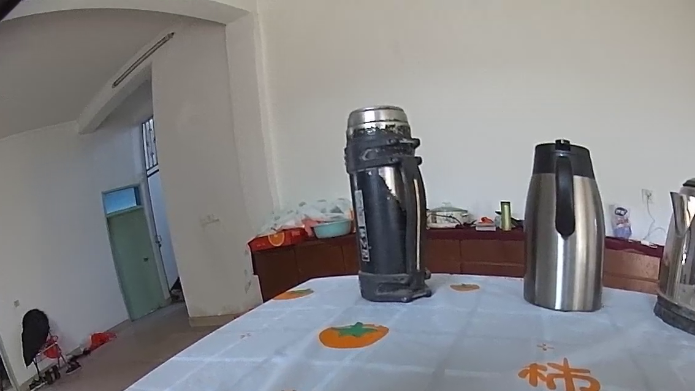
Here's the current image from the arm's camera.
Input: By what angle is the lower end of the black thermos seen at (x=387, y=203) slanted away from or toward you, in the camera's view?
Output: Toward by 1°.
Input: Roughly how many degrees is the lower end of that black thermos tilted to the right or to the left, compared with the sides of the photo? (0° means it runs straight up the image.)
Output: Right by 3°.
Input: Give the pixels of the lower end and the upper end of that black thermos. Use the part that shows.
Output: (x=393, y=303) and (x=381, y=105)
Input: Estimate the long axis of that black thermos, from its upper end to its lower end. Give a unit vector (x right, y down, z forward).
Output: [0.08, 1.00, -0.05]
